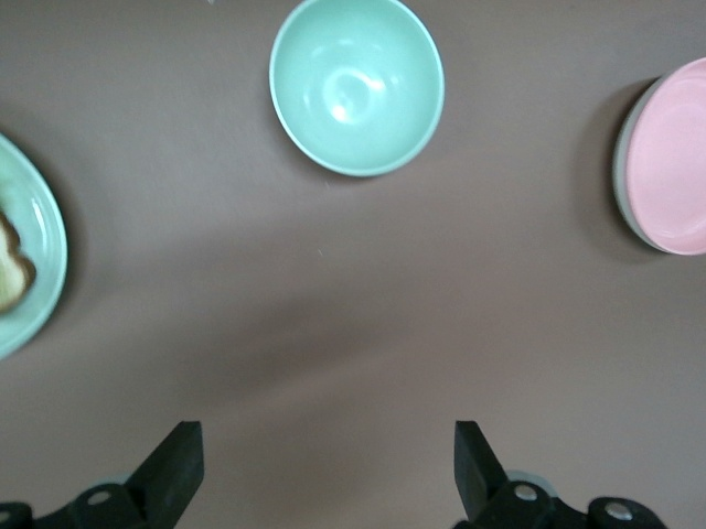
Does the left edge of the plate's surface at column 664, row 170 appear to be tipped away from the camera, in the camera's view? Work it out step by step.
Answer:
Normal (right, down, forward): (0.25, 0.14, -0.96)
Result: no
